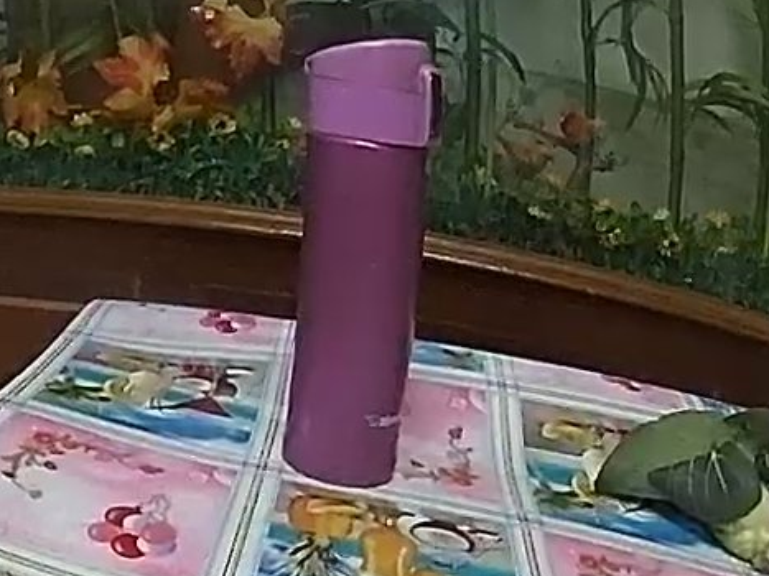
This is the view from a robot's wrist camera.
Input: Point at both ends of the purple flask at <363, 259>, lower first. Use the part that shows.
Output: <328, 485> and <379, 32>
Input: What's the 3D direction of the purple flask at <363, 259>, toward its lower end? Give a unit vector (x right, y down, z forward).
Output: [-0.17, 0.96, 0.22]
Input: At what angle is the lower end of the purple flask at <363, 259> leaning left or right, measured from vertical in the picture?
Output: 6 deg left
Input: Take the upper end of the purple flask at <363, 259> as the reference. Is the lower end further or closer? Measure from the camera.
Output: further
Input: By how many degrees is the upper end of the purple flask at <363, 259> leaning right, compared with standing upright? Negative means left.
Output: -1
